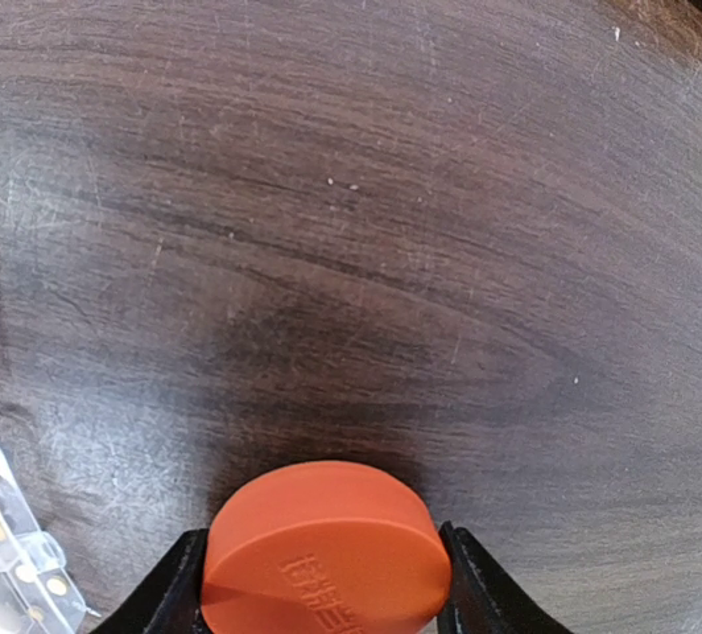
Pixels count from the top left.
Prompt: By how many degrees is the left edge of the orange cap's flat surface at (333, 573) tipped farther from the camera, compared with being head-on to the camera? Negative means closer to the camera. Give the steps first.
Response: Normal (right, down, forward): (0.15, 0.17, -0.97)
Result: -9

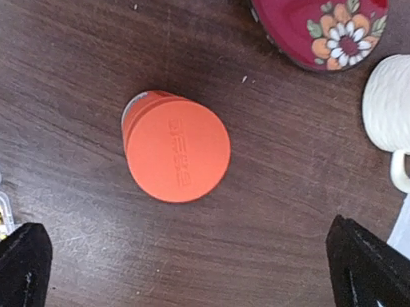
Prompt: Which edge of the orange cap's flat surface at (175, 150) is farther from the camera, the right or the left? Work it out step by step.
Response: Normal (right, down, forward): (0.26, 0.21, -0.94)
Result: The right edge.

